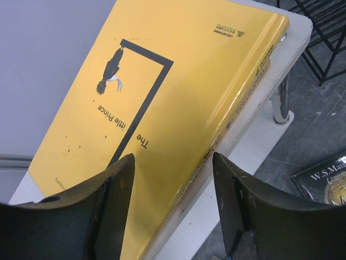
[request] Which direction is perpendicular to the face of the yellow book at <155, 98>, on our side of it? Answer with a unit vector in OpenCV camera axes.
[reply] [-0.44, -0.16, -0.88]
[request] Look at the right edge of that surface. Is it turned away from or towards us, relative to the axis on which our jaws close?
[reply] towards
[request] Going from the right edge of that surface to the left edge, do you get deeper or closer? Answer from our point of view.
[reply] deeper
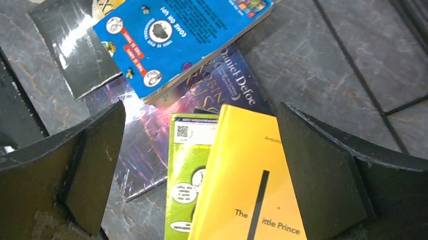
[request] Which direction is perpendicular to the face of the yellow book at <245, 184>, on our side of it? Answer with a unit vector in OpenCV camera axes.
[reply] [-0.10, 0.04, -0.99]
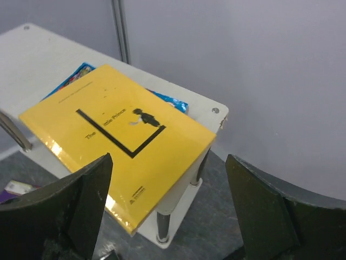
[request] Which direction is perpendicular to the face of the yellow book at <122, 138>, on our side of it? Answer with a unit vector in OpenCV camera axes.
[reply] [0.04, -0.59, -0.81]
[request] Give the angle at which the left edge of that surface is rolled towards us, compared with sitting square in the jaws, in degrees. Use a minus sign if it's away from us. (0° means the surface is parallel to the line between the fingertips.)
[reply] 2
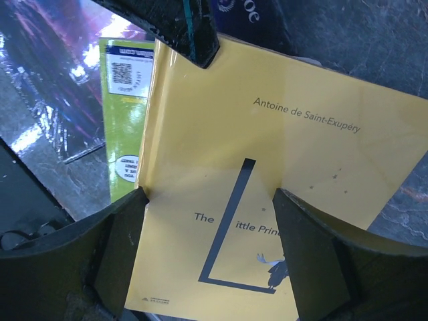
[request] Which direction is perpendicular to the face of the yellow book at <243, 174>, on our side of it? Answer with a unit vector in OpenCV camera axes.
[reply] [0.02, 0.47, -0.88]
